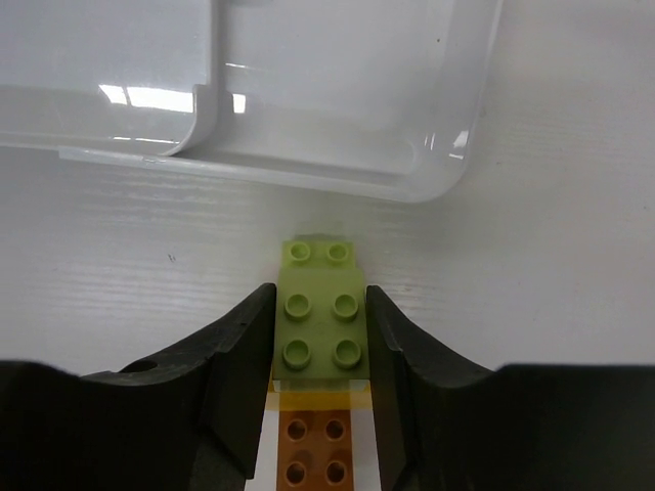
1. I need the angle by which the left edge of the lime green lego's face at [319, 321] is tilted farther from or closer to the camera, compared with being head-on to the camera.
1 degree closer.
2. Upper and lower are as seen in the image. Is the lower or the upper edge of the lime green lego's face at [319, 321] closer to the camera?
Lower.
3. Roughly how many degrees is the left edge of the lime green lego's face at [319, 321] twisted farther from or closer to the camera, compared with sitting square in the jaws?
3 degrees closer.
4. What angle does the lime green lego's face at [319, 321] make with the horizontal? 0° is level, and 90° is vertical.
49 degrees.
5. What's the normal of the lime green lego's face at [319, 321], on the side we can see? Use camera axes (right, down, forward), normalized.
[0.03, -0.50, -0.87]
